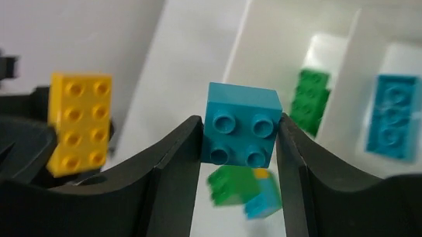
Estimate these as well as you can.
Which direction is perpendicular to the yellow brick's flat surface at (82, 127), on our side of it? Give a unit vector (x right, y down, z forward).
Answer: x=0.56, y=0.27, z=-0.78
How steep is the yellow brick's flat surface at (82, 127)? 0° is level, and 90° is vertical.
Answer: 89 degrees.
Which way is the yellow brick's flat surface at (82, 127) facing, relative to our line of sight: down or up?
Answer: Down.
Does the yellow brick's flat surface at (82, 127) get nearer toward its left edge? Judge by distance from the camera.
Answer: Yes.
